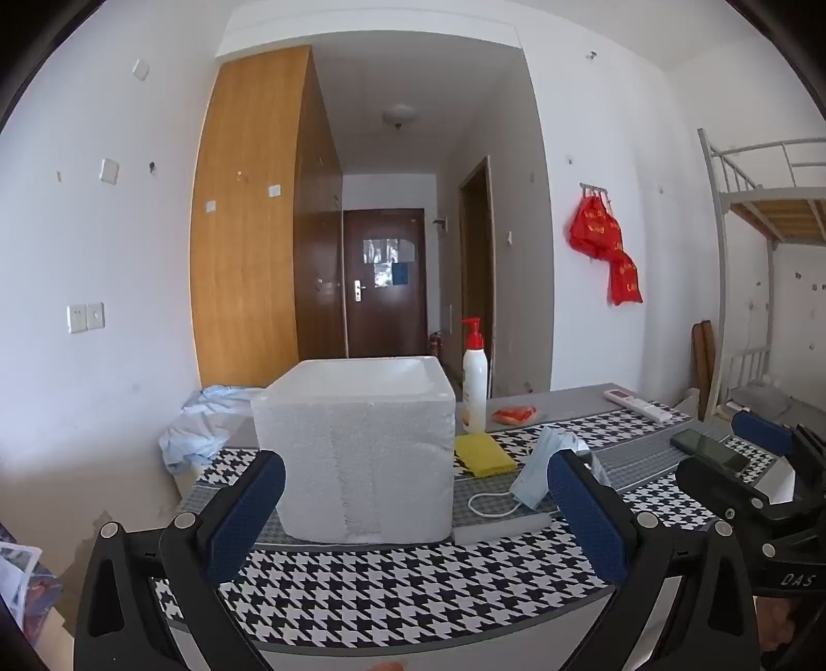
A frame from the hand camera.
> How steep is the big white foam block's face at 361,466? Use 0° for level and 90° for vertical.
89 deg
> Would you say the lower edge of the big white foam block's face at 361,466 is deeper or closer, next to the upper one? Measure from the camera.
deeper
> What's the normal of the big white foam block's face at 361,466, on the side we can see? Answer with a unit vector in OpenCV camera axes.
x=0.04, y=0.14, z=-0.99
